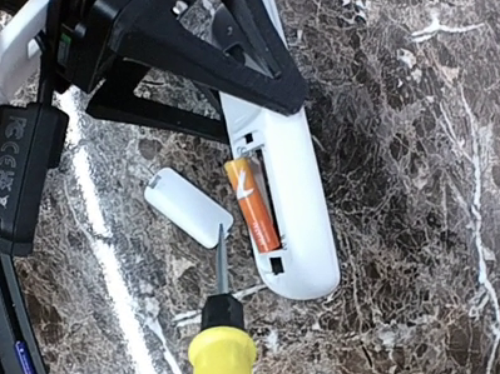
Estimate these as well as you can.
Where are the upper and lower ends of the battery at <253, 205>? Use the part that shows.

<234, 159> and <271, 250>

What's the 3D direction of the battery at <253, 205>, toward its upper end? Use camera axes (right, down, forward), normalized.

x=-0.37, y=-0.92, z=0.09

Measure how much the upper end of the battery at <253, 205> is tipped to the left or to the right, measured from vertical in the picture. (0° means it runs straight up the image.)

22 degrees left

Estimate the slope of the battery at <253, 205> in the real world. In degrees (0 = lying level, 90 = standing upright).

2 degrees

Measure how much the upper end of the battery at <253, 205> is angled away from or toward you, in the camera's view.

3 degrees away

